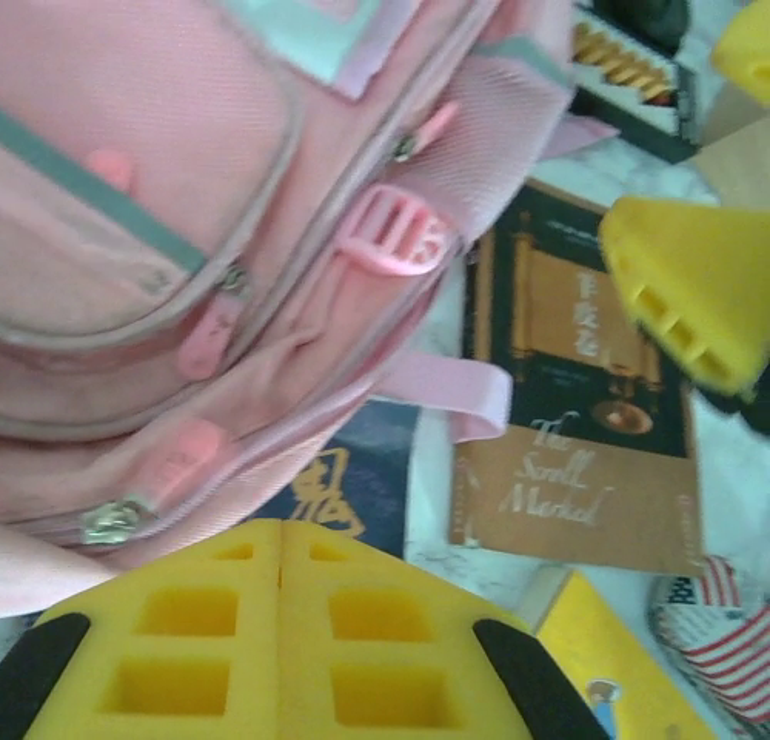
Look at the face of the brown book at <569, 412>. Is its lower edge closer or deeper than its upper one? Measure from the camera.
closer
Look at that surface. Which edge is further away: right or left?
the right edge
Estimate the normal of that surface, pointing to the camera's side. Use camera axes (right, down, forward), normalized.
(0.48, -0.20, -0.85)
